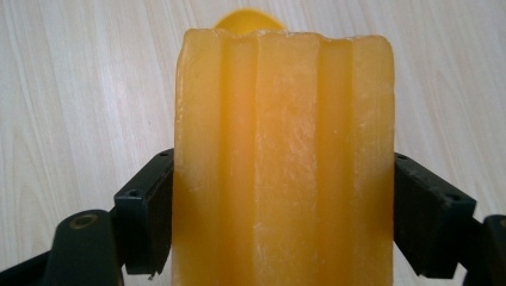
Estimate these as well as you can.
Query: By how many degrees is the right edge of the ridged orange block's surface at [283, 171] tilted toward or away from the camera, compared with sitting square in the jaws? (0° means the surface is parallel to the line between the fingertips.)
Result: 1 degree toward the camera
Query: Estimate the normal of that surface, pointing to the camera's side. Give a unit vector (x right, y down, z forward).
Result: x=-0.02, y=-0.04, z=-1.00
